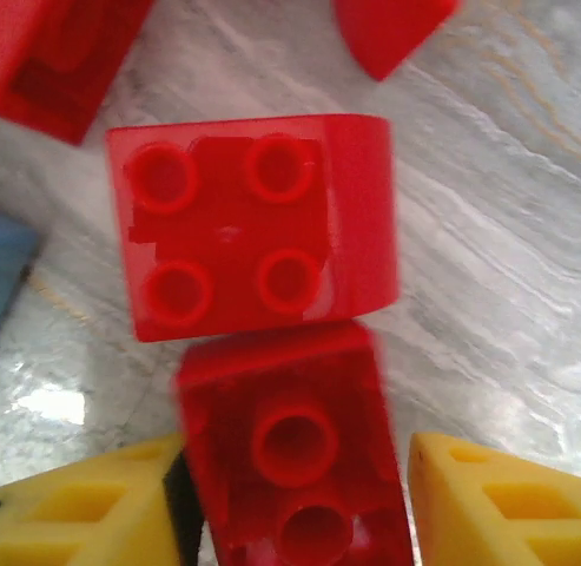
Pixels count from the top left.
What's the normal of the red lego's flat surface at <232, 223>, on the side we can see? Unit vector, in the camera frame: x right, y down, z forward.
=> [0.12, 0.16, -0.98]
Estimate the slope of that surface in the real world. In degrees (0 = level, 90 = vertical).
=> 1 degree
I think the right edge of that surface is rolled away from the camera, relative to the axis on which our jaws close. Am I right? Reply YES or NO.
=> YES
